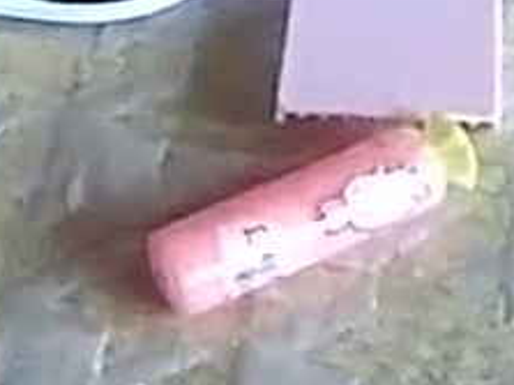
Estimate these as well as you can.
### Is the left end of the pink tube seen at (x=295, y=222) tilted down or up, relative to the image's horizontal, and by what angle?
25° down

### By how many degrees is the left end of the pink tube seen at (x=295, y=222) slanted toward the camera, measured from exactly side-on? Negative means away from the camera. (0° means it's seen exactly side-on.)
18

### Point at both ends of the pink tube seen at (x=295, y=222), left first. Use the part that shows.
(x=152, y=286) and (x=437, y=155)

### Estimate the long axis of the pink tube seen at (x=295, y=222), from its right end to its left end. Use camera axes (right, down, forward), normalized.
x=-0.87, y=0.39, z=-0.29

